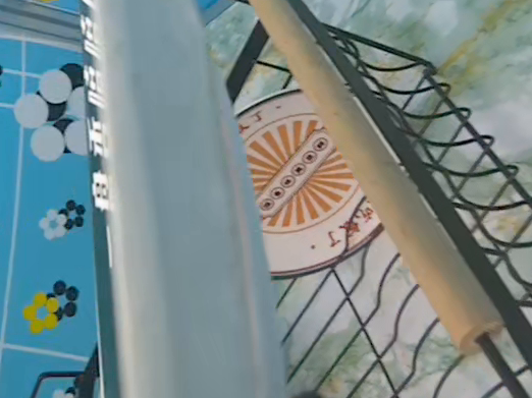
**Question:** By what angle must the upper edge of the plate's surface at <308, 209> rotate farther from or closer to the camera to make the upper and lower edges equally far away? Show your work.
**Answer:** Normal (right, down, forward): [0.18, 0.65, -0.74]
Result: turn it 42 degrees farther from the camera

